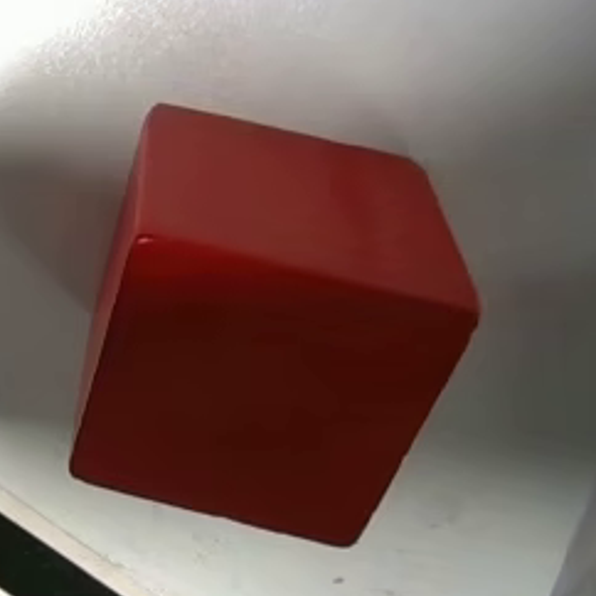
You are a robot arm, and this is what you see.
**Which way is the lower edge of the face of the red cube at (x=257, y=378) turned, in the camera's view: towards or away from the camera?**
away

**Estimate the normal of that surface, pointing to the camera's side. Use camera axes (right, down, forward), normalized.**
x=0.08, y=0.50, z=-0.86

